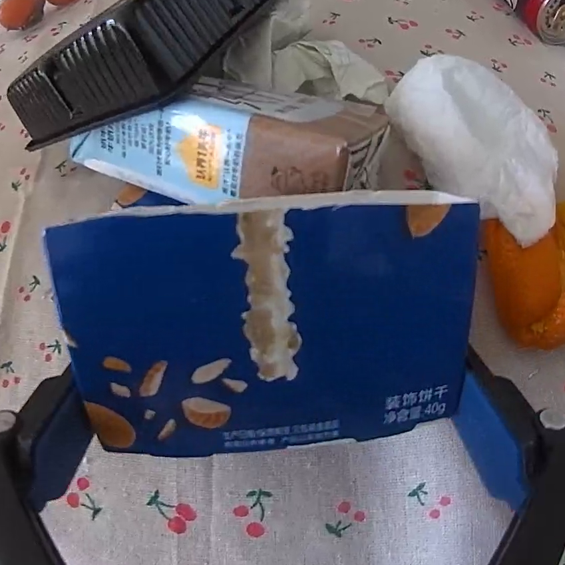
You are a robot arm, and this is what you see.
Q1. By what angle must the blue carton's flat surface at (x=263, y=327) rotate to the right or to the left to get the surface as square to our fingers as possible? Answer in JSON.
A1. {"turn": "left", "degrees": 4}

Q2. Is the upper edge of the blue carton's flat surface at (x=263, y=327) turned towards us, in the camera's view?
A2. yes

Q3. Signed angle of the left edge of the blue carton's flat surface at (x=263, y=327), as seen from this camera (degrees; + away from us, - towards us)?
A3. -3

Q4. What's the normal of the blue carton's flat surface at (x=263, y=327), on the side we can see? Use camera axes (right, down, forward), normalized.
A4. (0.10, 0.31, -0.94)

